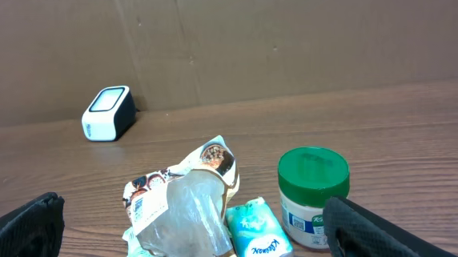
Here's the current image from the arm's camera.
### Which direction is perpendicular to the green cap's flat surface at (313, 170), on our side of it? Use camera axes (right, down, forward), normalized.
x=-0.19, y=-0.83, z=-0.52

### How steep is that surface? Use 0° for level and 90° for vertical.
3 degrees

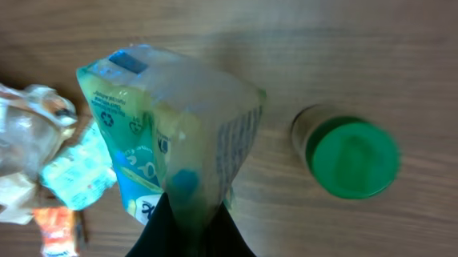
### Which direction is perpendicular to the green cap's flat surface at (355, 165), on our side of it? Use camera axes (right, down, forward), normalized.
x=-0.13, y=0.10, z=-0.99

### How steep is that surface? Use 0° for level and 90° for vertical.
12 degrees

